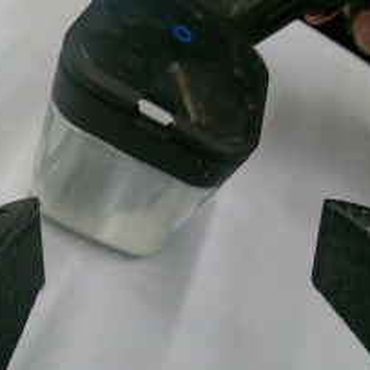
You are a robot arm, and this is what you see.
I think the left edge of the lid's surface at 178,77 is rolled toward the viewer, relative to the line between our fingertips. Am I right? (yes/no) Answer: Yes.
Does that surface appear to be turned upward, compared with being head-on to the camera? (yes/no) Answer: Yes.
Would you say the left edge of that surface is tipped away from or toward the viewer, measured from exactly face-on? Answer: Toward.
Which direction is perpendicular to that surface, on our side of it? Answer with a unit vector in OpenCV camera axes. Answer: [0.45, -0.52, -0.73]
